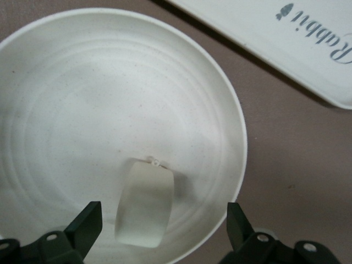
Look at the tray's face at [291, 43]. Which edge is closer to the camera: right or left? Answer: left
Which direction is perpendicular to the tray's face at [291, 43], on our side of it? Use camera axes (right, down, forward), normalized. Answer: [0.13, 0.17, -0.98]
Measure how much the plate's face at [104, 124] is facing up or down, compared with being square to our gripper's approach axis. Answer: 5° down
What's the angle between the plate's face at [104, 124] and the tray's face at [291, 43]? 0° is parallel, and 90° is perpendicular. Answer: 1°
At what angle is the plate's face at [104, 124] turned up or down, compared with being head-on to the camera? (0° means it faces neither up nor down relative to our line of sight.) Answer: 8° down
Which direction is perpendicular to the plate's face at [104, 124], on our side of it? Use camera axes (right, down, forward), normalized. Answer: [0.11, 0.17, -0.98]
